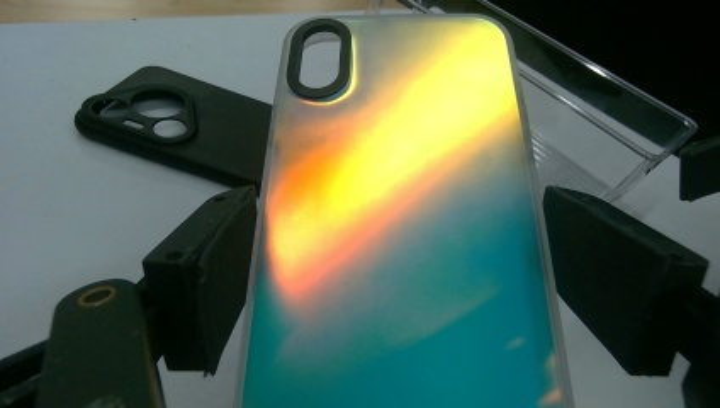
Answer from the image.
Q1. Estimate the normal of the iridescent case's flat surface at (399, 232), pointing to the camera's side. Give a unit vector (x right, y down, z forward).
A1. [-0.03, -0.35, -0.94]

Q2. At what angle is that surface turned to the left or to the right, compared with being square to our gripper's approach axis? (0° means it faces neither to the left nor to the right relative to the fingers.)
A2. Left by 2°.

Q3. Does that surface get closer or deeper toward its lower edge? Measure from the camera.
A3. Closer.

